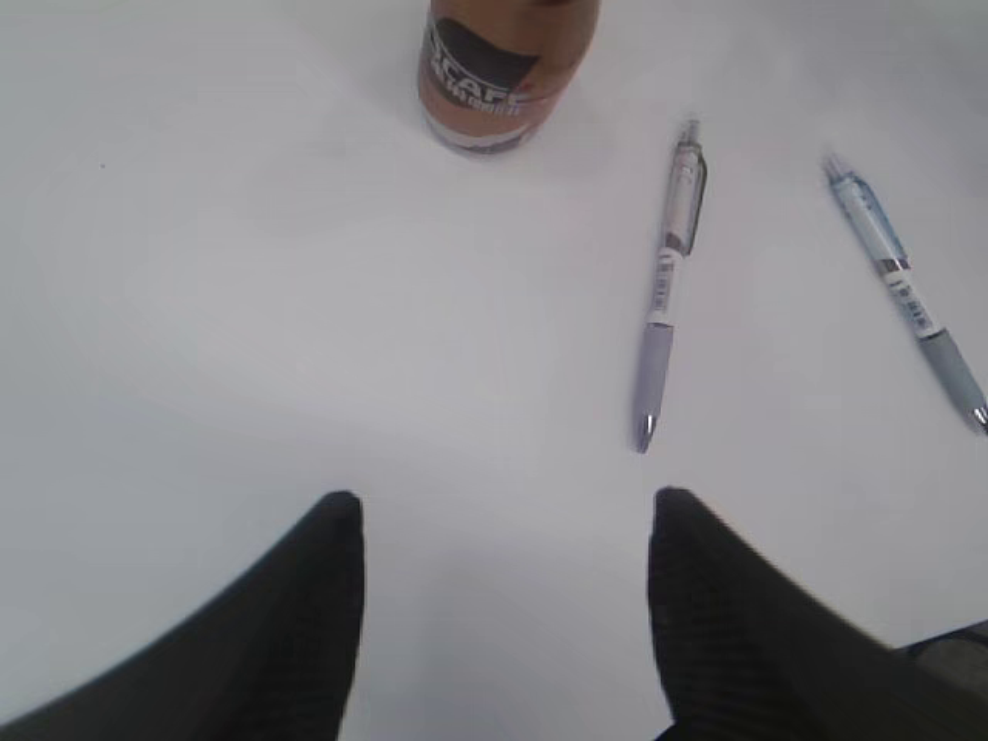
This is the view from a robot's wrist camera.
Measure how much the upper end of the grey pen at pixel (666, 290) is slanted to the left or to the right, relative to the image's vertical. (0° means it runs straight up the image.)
To the right by 10°
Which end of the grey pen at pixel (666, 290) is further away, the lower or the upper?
The upper end
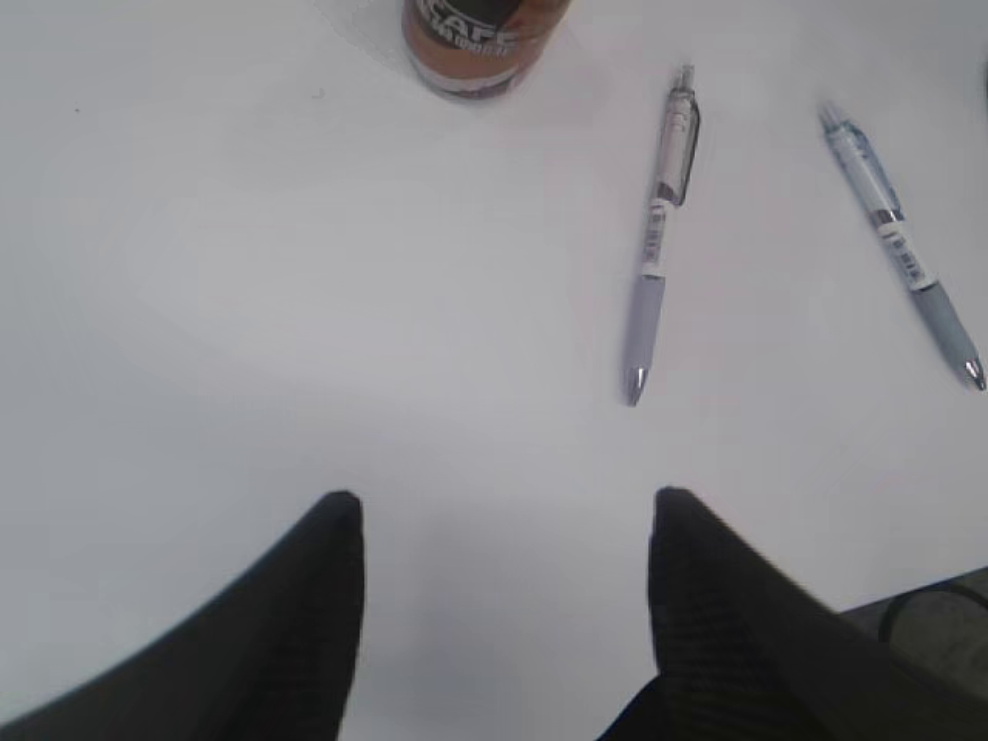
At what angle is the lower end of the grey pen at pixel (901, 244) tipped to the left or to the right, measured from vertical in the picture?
To the right by 28°
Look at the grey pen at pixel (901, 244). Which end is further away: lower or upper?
The lower end
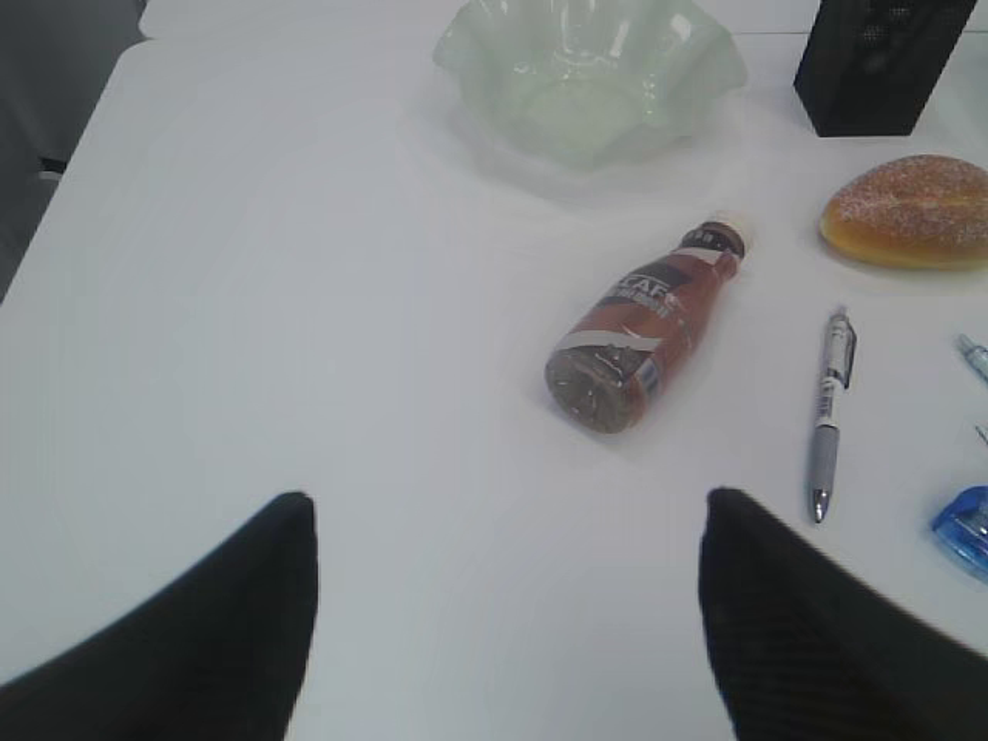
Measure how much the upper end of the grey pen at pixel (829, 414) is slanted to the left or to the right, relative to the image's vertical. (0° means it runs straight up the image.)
To the right by 8°
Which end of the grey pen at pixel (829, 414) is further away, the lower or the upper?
The upper end
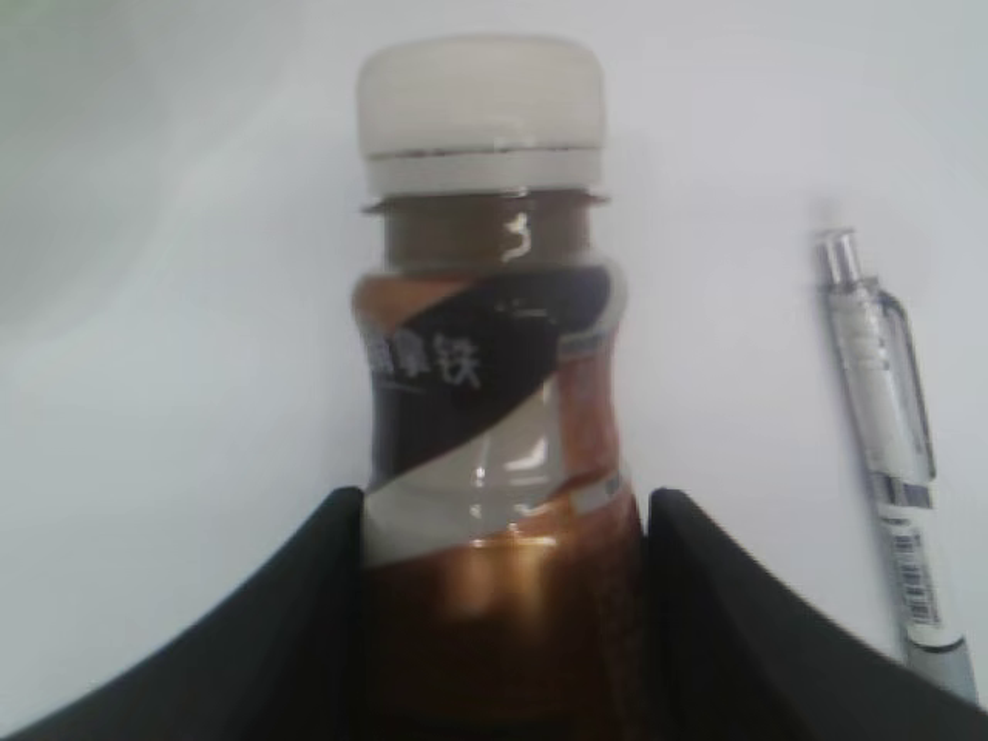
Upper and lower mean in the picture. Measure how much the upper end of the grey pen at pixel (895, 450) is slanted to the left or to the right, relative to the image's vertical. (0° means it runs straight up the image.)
To the left by 12°
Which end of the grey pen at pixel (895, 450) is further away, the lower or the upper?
The lower end
